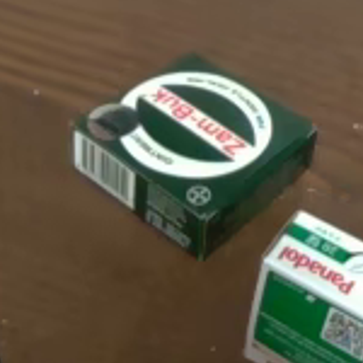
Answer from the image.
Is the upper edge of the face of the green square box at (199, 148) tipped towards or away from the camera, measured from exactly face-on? away
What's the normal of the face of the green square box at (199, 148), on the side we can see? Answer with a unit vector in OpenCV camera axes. [0.10, -0.65, -0.75]
